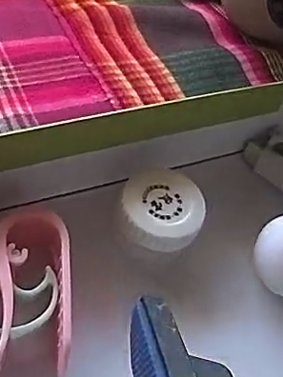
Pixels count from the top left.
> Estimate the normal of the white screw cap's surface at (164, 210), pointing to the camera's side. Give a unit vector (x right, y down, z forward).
[0.24, -0.59, -0.77]
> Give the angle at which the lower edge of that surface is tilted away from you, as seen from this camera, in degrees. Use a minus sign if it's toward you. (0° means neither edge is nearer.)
-35
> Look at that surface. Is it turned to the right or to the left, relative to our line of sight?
Right.
